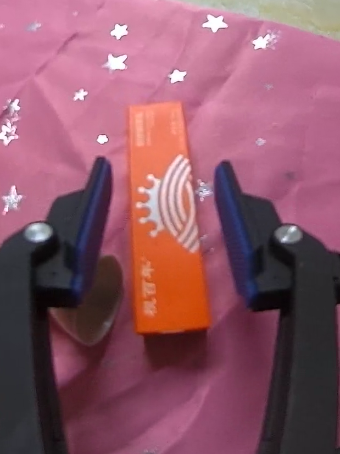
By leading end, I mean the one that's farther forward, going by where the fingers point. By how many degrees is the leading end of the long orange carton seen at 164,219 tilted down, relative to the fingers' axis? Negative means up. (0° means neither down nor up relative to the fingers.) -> -34
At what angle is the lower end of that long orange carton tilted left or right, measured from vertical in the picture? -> right by 6 deg
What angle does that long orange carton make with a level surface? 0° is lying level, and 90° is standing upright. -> 0 deg
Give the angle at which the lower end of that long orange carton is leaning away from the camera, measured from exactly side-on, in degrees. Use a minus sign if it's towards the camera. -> -22
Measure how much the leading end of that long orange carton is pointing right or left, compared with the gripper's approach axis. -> left by 6 deg
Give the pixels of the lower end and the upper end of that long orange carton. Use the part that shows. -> 176,332 and 152,103
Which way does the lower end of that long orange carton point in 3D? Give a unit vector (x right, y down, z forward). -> (0.10, 0.95, -0.30)
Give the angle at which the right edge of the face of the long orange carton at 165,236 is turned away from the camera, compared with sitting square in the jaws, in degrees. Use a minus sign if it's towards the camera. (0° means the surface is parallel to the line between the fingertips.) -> -4
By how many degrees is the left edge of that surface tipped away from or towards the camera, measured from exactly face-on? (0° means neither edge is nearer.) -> away from the camera by 3 deg
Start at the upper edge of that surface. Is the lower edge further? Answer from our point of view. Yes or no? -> no
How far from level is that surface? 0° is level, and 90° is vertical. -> 0 deg
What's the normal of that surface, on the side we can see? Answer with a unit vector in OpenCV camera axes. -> (-0.05, -0.30, -0.95)
